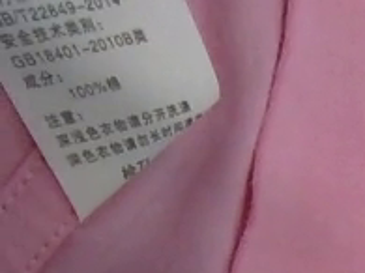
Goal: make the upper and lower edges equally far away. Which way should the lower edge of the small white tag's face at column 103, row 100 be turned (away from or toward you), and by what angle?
turn it toward me by 4°
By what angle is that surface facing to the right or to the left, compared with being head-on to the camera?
to the right by 13°
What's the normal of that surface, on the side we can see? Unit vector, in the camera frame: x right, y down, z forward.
[0.28, 0.10, -0.95]
